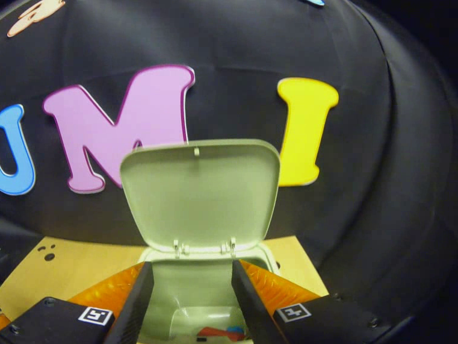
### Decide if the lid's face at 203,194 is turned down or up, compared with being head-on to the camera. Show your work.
Normal (right, down, forward): x=0.11, y=0.45, z=-0.88
Result: down

